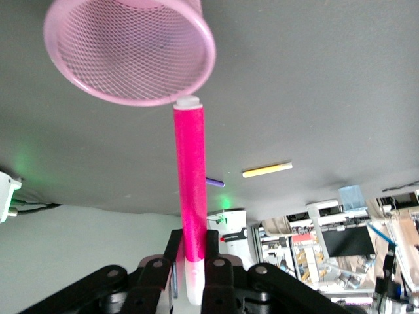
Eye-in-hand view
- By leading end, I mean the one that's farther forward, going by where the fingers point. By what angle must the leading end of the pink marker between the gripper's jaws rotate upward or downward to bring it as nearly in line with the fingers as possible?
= turn it 75° upward
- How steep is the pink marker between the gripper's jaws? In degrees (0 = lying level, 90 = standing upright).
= 48°
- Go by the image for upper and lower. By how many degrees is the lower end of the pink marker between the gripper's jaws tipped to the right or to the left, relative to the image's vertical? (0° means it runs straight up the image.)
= 2° to the right
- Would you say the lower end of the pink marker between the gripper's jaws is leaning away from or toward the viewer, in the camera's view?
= away from the viewer
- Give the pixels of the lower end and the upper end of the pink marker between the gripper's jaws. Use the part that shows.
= (196, 305) and (189, 95)
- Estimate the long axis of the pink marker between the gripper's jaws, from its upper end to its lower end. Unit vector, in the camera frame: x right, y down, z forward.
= (0.00, 0.94, 0.33)
